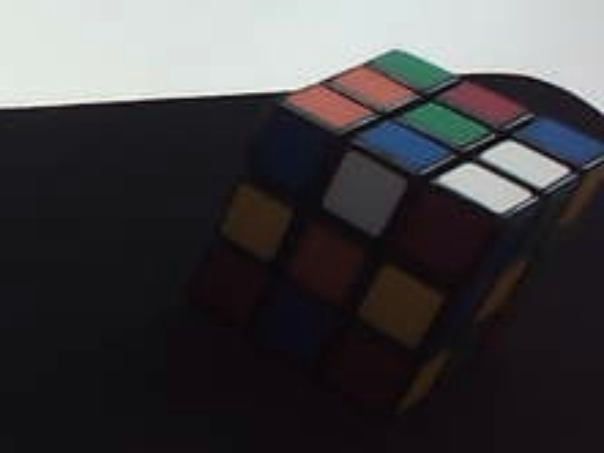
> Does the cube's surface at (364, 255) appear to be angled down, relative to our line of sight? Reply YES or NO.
YES
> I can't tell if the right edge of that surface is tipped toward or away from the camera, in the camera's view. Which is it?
Toward.
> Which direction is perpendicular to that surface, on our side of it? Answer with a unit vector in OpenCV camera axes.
x=-0.47, y=0.28, z=-0.84
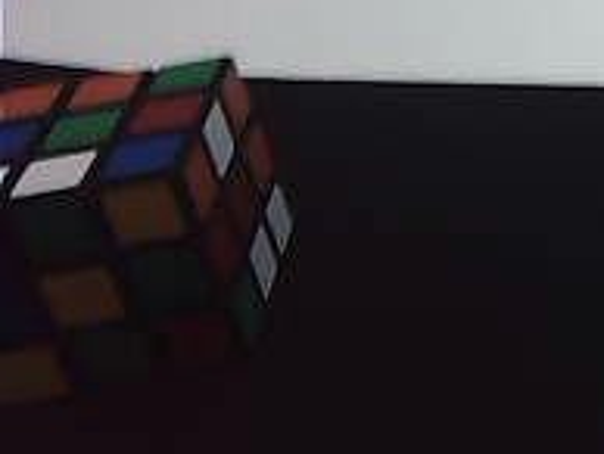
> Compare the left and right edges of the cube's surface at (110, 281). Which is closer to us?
Right.
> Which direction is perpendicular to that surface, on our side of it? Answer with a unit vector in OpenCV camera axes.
x=-0.12, y=0.58, z=-0.81
